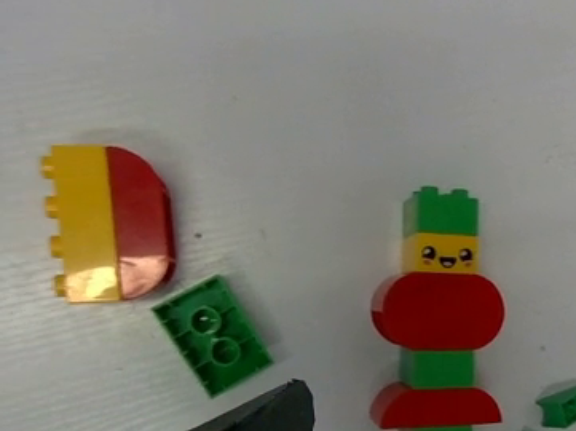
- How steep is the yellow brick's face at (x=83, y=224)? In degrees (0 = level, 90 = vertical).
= 3 degrees
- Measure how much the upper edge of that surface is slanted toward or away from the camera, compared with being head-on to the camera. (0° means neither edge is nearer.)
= 5 degrees away from the camera
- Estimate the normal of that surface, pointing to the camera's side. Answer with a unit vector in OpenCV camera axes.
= [0.01, -0.11, -0.99]
